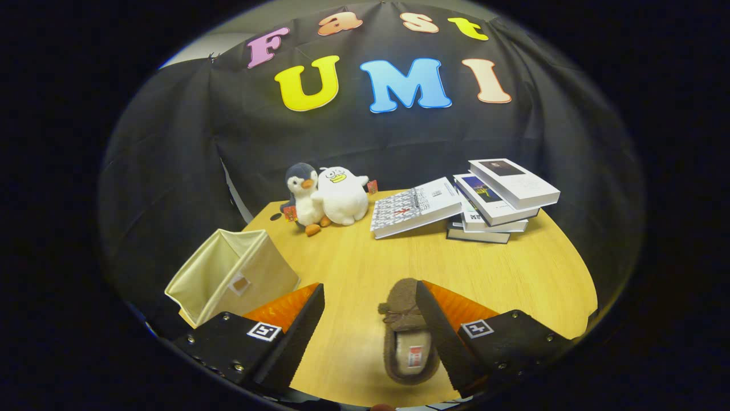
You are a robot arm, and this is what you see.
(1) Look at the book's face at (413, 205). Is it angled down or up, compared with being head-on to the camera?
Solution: Up.
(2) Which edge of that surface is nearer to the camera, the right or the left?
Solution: Right.
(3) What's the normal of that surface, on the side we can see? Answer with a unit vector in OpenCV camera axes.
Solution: (-0.49, -0.78, -0.40)
